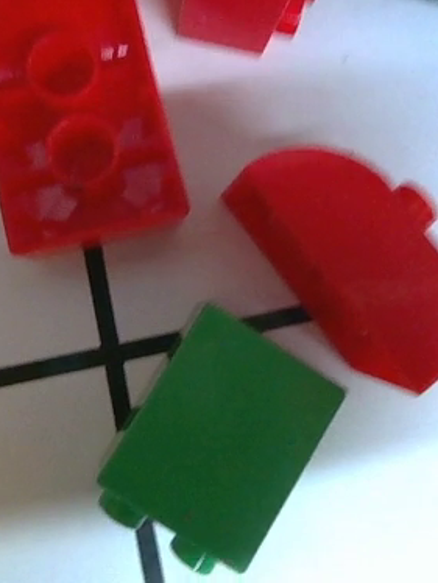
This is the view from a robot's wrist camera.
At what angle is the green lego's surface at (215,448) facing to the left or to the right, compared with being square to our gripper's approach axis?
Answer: To the right by 6 degrees.
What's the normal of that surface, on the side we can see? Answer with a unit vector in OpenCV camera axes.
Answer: x=0.11, y=-0.01, z=-0.99
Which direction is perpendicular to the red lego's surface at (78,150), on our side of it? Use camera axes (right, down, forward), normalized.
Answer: x=0.11, y=0.02, z=-0.99
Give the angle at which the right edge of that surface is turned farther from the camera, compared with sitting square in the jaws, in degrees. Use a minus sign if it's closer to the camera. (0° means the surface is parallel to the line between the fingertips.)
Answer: 5
